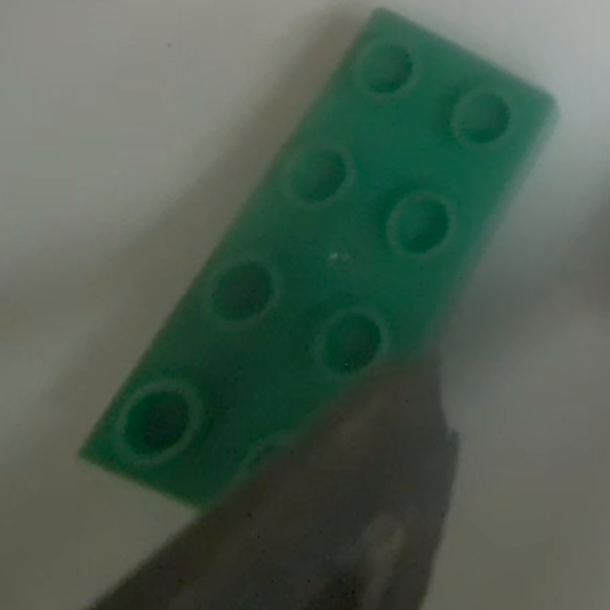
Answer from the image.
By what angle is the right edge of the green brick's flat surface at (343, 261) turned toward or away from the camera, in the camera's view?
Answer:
Toward the camera by 12 deg.
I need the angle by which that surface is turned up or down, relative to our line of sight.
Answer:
Up by 3 deg.
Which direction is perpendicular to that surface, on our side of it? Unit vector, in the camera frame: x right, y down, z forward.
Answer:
x=-0.23, y=-0.02, z=-0.97
